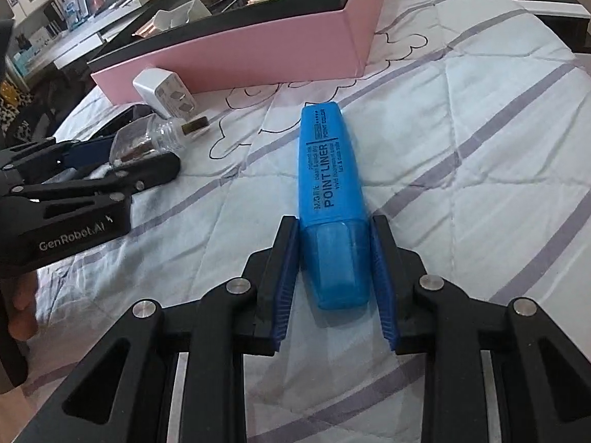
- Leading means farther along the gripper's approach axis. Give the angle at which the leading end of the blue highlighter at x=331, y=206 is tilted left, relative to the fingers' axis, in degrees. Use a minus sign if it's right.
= 6
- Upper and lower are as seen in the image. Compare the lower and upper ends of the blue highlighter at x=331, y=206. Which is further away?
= upper
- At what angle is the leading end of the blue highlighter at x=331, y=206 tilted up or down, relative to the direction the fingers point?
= 29° up
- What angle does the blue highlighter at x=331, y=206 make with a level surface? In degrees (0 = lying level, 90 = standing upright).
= 0°
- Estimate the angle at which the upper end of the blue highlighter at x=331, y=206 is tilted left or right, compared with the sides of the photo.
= 7° left
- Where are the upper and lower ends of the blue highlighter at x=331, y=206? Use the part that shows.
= x=319, y=103 and x=343, y=308
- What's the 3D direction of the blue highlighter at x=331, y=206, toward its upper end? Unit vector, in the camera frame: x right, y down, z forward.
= [-0.02, -0.84, 0.54]
